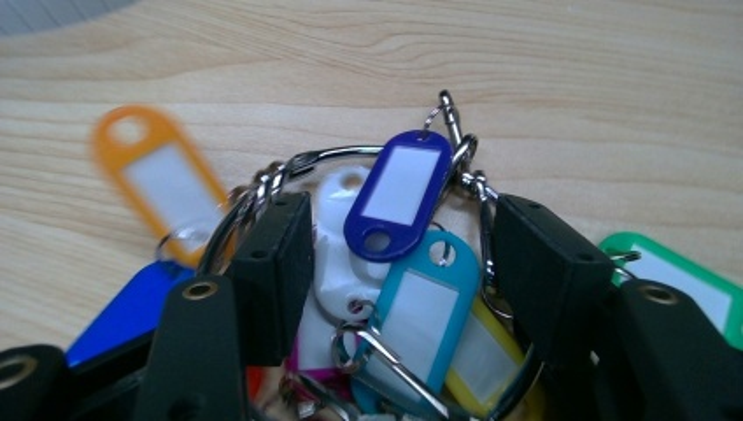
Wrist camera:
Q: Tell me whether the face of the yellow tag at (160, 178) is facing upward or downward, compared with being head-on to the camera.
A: Upward
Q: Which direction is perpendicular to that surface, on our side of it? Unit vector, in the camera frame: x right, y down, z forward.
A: x=-0.01, y=-0.43, z=-0.90
